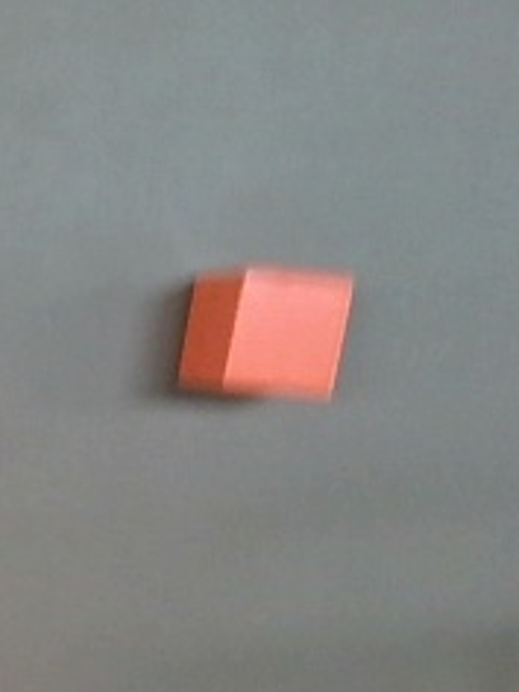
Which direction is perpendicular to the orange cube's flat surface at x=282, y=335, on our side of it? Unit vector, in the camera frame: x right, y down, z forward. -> (0.42, -0.02, -0.91)
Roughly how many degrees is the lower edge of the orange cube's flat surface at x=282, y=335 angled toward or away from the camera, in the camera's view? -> 2 degrees toward.
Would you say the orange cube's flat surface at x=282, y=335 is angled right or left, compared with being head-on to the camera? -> Right.
